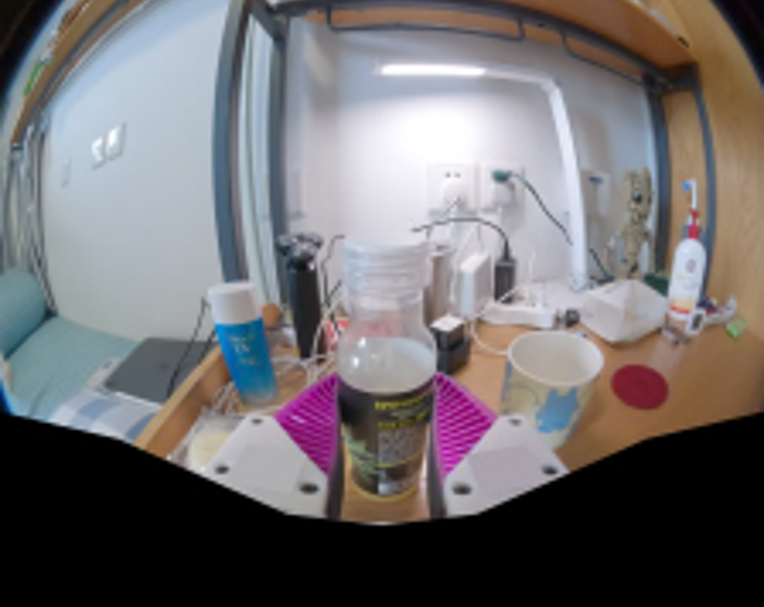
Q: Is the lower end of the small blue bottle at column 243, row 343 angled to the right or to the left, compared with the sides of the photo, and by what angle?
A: 15° to the right
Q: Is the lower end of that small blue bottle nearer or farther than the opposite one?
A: Farther
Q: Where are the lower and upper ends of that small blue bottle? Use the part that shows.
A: column 261, row 403 and column 230, row 282
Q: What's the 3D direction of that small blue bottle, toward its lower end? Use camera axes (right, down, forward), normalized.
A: x=0.04, y=0.92, z=0.40
